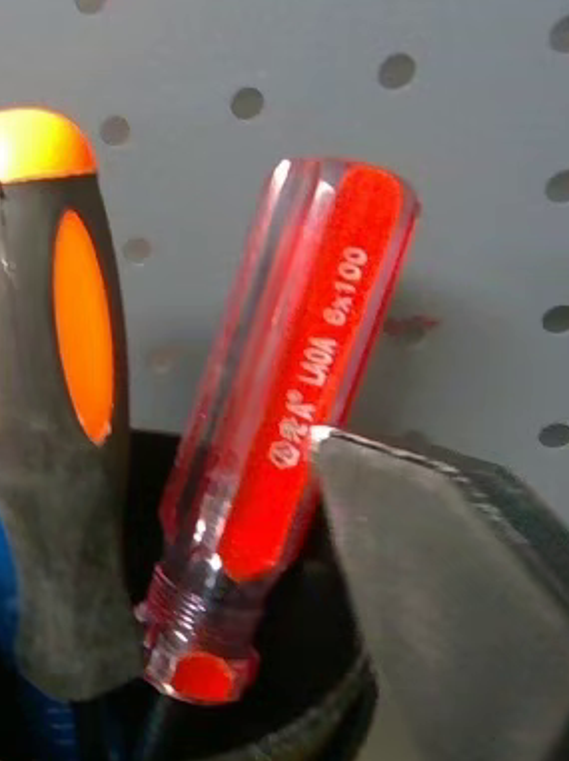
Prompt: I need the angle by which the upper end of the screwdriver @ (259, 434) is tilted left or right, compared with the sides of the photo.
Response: Right by 19 degrees

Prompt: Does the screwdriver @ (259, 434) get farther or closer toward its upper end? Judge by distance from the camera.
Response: Closer

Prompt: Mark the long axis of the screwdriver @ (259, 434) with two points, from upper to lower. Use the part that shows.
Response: (351, 161) and (168, 697)

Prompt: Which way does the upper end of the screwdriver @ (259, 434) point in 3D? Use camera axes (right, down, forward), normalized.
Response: [0.30, -0.94, -0.18]

